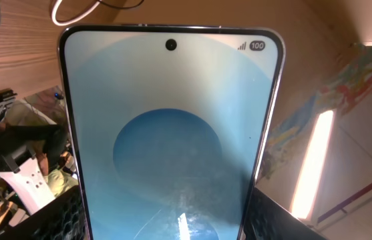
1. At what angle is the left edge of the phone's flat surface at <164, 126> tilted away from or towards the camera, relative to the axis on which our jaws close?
2 degrees away from the camera
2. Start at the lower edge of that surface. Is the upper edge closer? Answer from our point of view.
yep
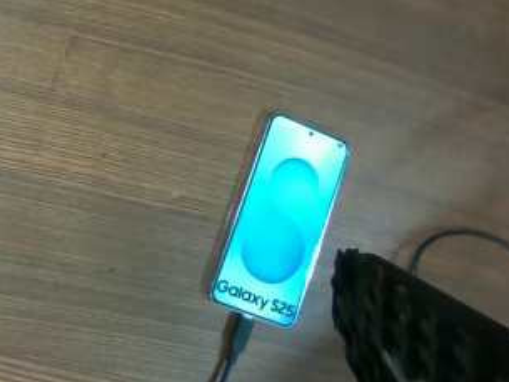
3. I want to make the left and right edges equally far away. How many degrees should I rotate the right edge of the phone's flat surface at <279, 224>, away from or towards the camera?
turn it 28 degrees towards the camera
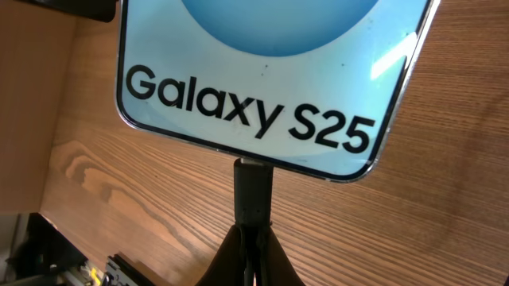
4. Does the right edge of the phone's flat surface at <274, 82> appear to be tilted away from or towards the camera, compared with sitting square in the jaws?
towards the camera
